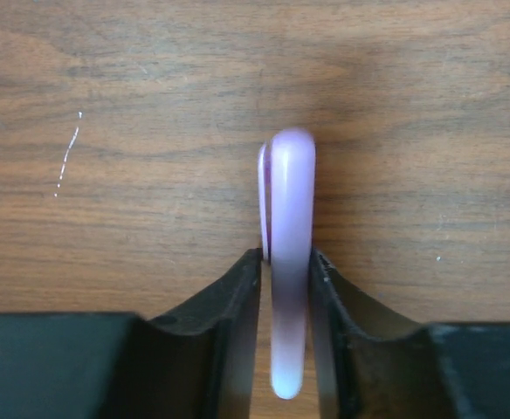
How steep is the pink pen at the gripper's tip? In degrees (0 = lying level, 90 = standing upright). 6 deg.
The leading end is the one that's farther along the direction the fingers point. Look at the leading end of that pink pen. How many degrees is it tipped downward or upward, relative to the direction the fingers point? 66 deg upward.
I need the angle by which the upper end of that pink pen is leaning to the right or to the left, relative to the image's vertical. 0 deg.
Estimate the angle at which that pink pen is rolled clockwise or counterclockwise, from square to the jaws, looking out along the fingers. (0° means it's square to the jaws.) 0 deg.
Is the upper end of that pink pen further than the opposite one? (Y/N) N
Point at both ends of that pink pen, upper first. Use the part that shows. column 288, row 128 and column 287, row 398
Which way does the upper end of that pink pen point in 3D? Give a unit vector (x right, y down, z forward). (-0.04, -0.90, -0.43)
